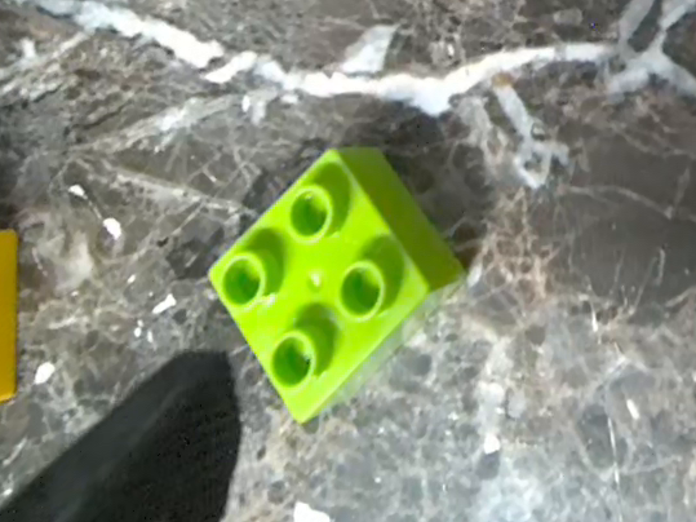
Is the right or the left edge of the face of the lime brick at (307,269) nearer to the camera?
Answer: right
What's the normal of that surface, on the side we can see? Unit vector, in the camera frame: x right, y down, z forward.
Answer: [-0.44, 0.09, -0.89]
